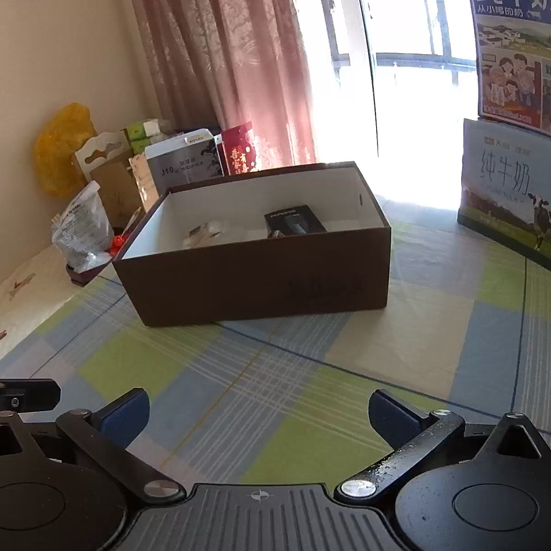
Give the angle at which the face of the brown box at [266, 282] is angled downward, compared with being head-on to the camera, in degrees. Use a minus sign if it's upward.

38

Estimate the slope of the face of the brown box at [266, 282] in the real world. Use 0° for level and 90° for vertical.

89°

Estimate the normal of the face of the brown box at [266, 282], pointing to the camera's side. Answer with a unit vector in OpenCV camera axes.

[-0.05, 0.60, -0.80]

